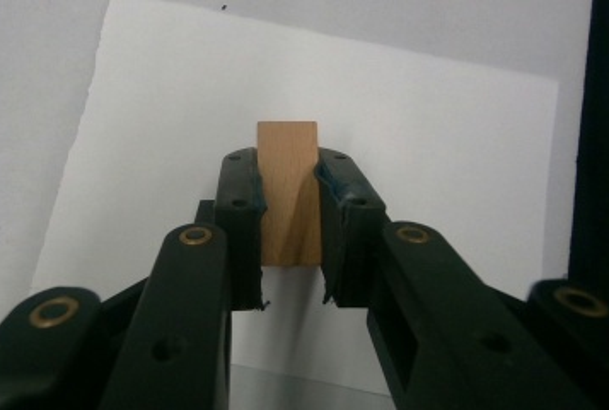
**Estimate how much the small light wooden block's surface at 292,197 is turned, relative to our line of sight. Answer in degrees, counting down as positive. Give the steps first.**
Normal (right, down, forward): (0.12, -0.03, -0.99)
Result: -3

